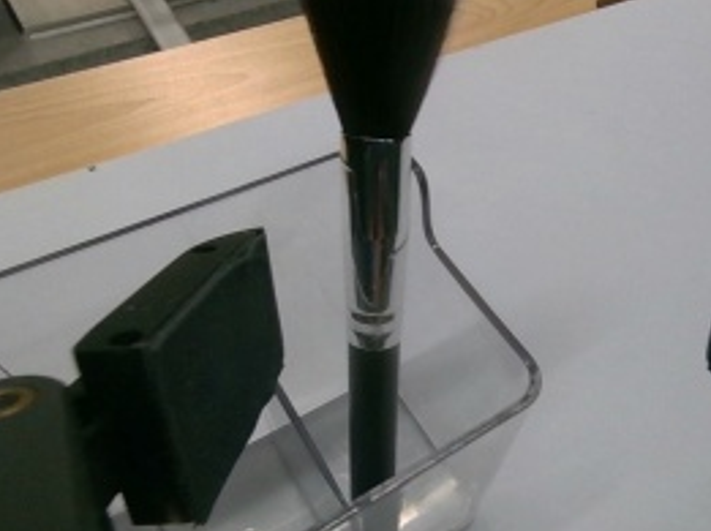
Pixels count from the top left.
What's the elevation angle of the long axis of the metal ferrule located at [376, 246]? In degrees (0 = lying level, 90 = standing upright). 65 degrees
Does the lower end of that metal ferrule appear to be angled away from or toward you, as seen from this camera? away
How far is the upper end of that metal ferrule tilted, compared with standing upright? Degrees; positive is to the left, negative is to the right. -2
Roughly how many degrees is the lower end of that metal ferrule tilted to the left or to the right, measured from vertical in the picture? left by 1 degree
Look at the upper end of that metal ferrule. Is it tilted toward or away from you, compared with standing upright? away
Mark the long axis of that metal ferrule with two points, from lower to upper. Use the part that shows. [374, 349] and [378, 138]
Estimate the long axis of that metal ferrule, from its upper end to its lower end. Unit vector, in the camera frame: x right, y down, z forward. [-0.01, 0.90, 0.44]
